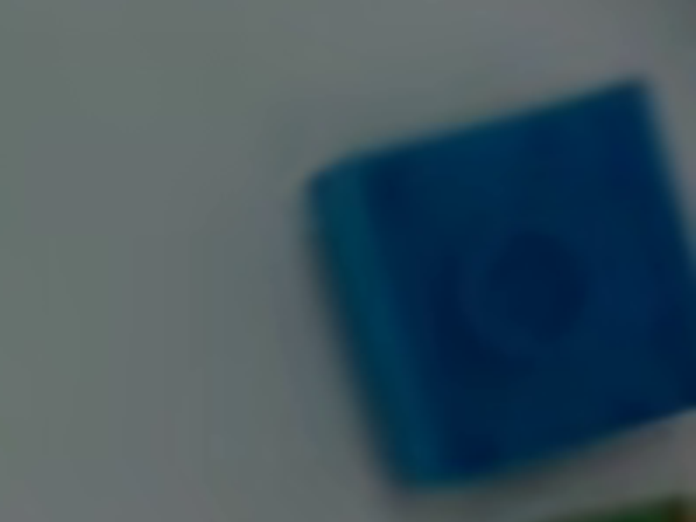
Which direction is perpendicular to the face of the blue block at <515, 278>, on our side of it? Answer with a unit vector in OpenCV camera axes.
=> (0.40, -0.07, -0.91)
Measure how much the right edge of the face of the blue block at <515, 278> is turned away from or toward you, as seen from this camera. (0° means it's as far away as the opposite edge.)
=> away from me by 28°
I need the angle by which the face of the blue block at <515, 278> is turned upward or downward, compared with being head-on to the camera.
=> upward by 4°
